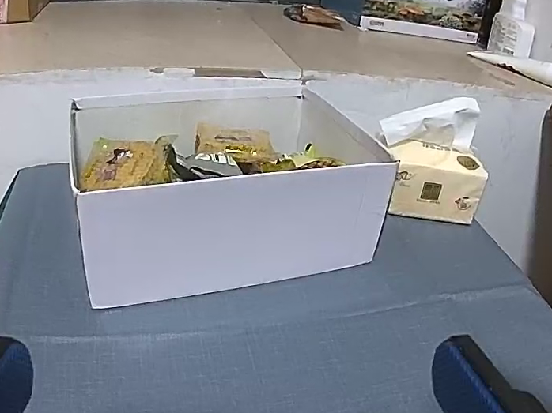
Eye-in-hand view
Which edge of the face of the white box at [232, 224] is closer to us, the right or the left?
the left edge
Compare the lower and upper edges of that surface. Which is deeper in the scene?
the lower edge
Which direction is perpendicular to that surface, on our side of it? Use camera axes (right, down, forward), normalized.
x=0.38, y=0.54, z=-0.75
